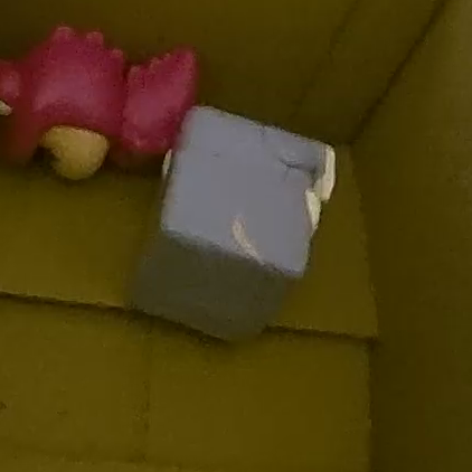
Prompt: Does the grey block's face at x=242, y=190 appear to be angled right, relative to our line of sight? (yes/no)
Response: Yes

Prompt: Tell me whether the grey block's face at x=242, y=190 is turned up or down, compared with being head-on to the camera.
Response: Up

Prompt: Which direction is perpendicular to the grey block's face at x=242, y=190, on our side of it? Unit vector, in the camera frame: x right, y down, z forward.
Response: x=0.31, y=-0.47, z=-0.83

